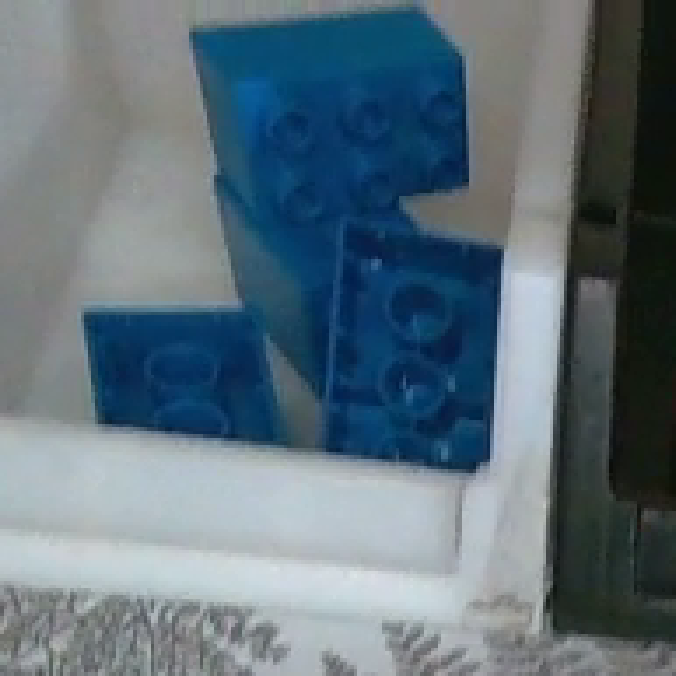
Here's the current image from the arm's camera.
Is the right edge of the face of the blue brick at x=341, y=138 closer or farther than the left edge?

Farther.

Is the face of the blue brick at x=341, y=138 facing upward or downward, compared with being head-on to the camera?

Down.

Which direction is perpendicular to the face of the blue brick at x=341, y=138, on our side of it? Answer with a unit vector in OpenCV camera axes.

[0.35, 0.49, -0.79]

